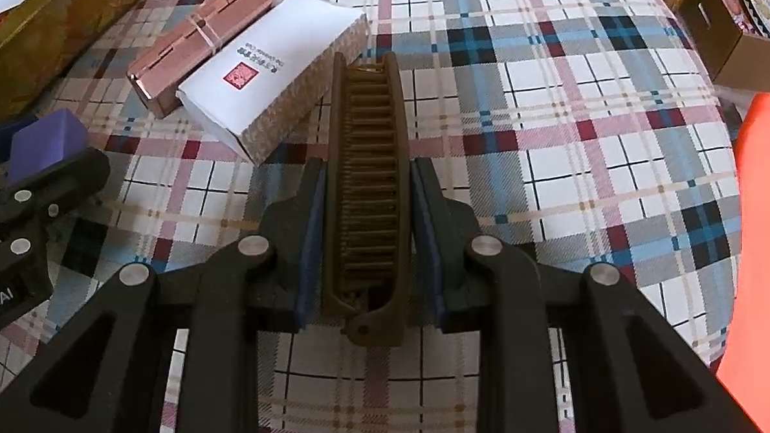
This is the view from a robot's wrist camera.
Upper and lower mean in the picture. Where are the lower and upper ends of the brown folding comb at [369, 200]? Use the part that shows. [371, 346] and [366, 53]
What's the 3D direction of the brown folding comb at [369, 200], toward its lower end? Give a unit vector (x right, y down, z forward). (0.04, 0.94, -0.35)
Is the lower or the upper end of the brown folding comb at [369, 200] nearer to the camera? Lower
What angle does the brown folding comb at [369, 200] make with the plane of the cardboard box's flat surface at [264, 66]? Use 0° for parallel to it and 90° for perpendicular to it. 2 degrees
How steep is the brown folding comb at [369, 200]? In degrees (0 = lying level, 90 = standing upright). 1 degree
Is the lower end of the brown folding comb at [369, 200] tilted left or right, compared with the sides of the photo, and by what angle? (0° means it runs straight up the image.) 1 degree right
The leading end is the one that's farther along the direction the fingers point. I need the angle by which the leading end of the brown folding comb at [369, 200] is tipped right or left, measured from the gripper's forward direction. 1 degree left
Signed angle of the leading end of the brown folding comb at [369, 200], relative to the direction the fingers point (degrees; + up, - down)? 33
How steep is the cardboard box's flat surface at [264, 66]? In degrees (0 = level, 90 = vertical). 5 degrees
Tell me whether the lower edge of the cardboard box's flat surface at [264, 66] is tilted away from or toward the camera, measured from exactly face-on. Toward
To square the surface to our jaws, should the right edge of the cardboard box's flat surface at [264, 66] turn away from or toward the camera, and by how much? Turn it 3 degrees away from the camera
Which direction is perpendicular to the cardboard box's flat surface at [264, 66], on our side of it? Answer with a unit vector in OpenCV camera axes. (0.00, -0.32, -0.95)
